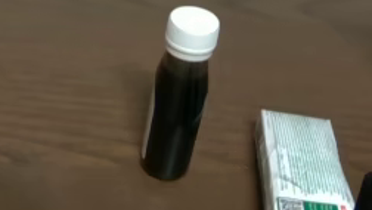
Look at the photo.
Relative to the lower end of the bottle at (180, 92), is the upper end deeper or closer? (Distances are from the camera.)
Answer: closer
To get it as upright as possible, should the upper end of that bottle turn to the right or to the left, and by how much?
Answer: 0°
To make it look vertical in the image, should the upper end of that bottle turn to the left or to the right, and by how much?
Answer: turn it left by 12°
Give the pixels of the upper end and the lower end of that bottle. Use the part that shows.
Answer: (197, 7) and (162, 179)
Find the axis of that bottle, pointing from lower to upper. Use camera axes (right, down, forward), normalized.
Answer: (0.18, -0.82, -0.54)
